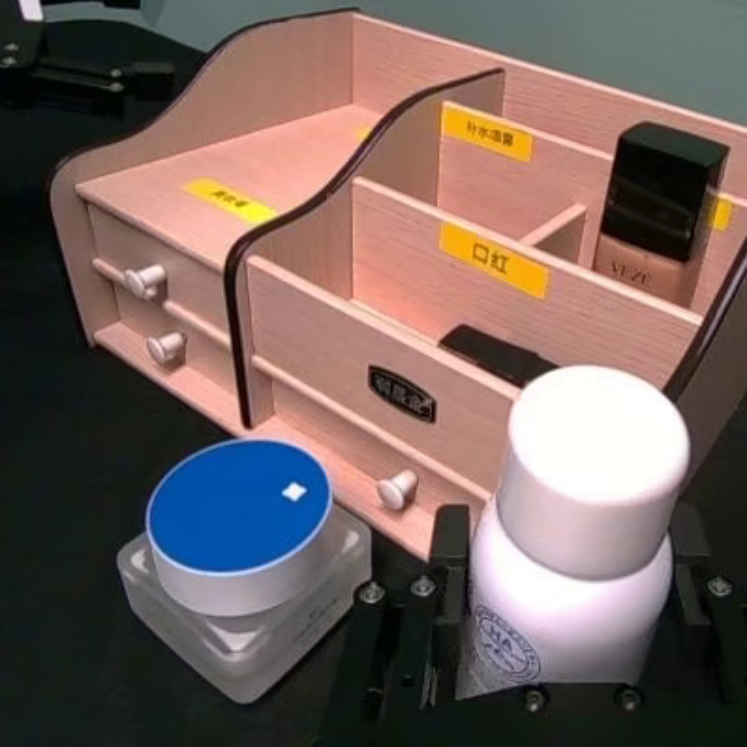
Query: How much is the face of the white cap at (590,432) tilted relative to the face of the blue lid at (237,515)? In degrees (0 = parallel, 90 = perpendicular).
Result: 4 degrees
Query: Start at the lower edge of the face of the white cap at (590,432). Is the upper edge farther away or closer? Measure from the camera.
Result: farther away
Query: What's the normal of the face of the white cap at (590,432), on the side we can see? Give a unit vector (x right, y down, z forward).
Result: (-0.06, -0.73, -0.68)
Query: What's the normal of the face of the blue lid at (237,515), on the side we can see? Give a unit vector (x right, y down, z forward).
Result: (-0.02, -0.78, -0.63)
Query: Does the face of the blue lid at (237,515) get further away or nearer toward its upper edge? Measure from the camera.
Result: further away
